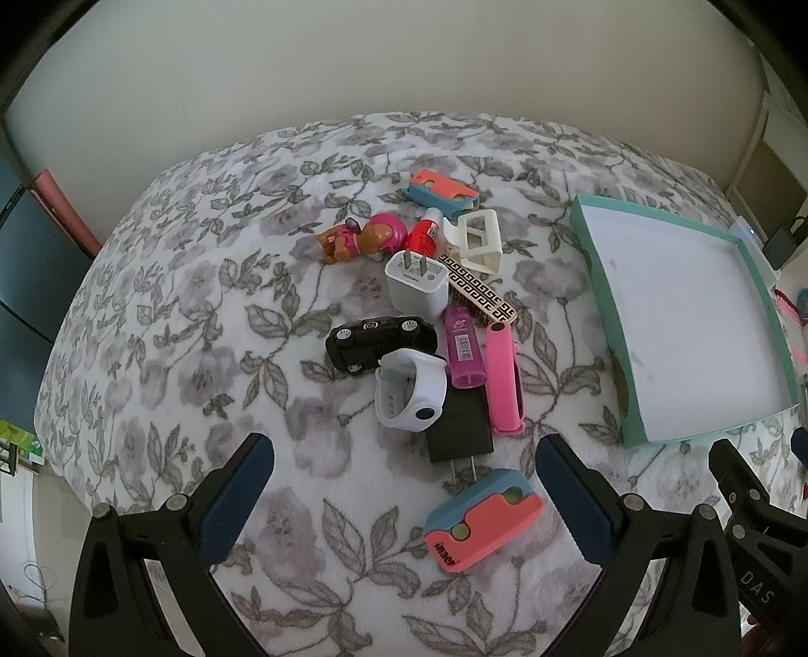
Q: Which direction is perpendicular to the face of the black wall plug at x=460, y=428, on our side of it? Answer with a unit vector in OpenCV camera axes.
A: x=-0.12, y=-0.29, z=-0.95
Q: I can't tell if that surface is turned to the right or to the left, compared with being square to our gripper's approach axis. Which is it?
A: left
